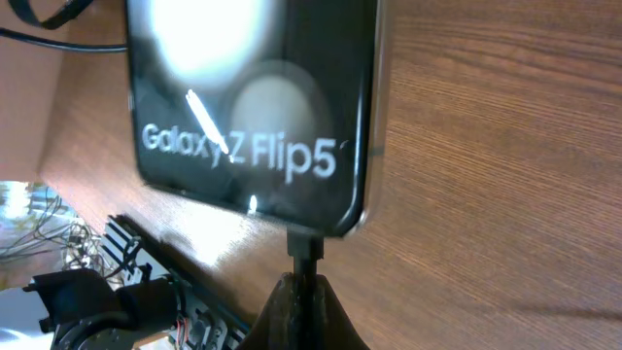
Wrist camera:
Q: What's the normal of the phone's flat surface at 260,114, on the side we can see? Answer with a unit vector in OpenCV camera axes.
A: x=-0.53, y=0.14, z=-0.83
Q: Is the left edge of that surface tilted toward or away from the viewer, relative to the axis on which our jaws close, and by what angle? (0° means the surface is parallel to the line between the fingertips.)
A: away by 32 degrees
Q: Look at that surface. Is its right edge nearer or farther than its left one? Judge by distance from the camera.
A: nearer
